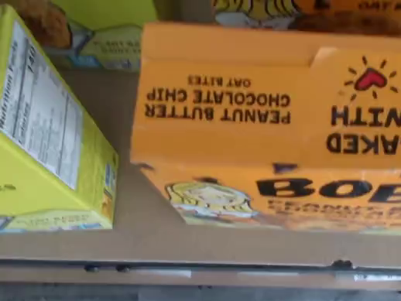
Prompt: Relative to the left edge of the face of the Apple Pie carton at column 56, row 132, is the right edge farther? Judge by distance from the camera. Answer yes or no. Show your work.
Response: Normal (right, down, forward): x=1.00, y=0.01, z=-0.10
Result: yes

